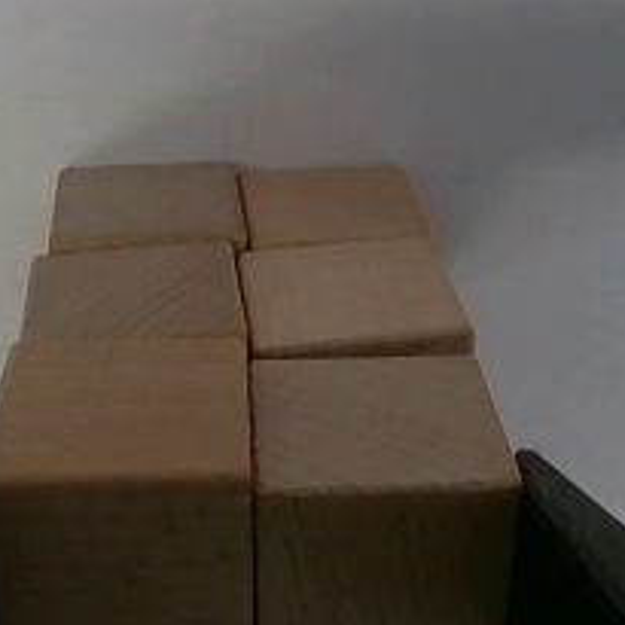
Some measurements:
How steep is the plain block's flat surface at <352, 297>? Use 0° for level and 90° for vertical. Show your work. Normal (right, down, forward): x=-0.01, y=-0.85, z=-0.52
Up: x=0.13, y=0.48, z=-0.87
Result: 87°
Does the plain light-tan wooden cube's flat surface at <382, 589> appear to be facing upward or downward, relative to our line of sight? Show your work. Normal (right, down, forward): x=0.05, y=0.42, z=-0.90
Result: Down
